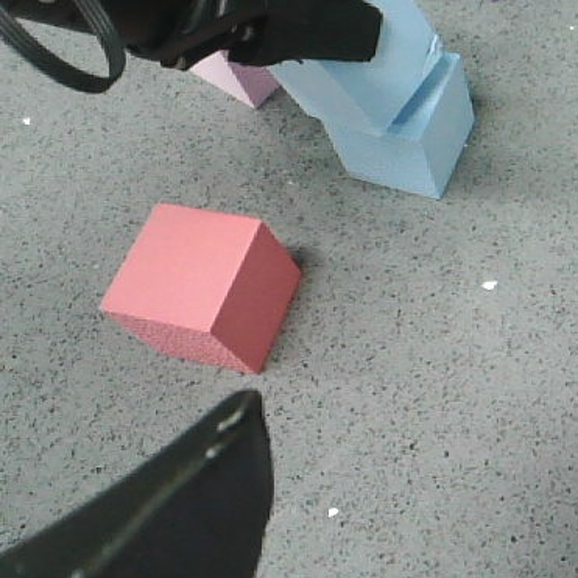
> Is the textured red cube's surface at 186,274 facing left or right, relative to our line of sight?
Left.
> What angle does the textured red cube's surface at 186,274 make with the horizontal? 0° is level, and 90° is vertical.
0 degrees.
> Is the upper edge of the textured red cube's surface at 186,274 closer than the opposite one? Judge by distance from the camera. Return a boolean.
False
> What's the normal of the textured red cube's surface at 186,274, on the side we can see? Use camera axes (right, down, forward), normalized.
[-0.33, -0.43, -0.84]
